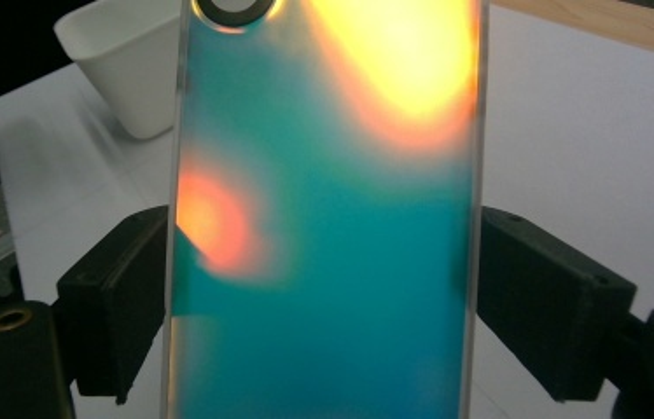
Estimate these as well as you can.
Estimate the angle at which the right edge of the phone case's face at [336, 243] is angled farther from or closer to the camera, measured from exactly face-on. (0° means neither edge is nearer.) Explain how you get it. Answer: Normal (right, down, forward): [0.07, 0.05, -1.00]
Result: Farther from the camera by 5 degrees.
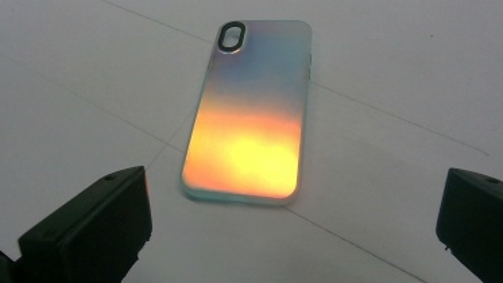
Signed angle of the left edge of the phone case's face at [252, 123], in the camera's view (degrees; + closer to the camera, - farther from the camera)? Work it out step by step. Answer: Normal (right, down, forward): [-0.09, -0.49, -0.87]
Result: -6
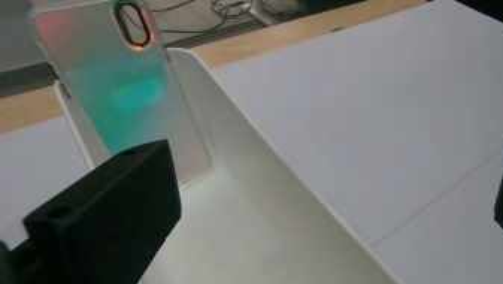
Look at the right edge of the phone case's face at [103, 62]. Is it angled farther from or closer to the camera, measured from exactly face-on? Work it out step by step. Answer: Normal (right, down, forward): [0.60, 0.29, -0.75]
Result: Farther from the camera.
